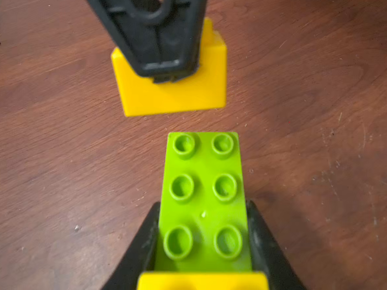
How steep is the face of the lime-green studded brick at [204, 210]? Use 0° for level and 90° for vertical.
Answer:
5°.
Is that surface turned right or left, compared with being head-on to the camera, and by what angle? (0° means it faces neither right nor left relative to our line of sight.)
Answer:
Left by 1°.
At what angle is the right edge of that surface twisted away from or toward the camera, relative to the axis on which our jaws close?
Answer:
Toward the camera by 1°.
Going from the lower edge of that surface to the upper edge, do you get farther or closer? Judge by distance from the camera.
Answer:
Farther.
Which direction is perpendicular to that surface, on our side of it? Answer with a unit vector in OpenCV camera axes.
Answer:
[-0.06, -0.41, -0.91]
